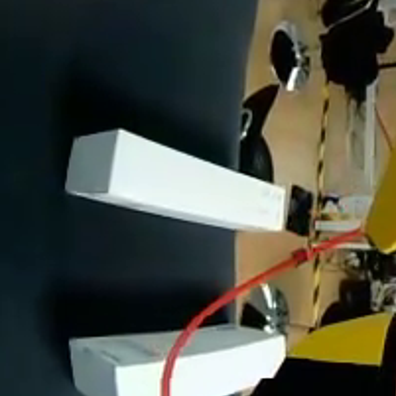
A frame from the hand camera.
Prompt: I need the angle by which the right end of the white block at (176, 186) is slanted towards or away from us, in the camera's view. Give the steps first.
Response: Ends: right (285, 214); left (71, 152)
Axis, left to right (right, down, forward): x=0.75, y=0.18, z=0.64
Result: Away by 39 degrees

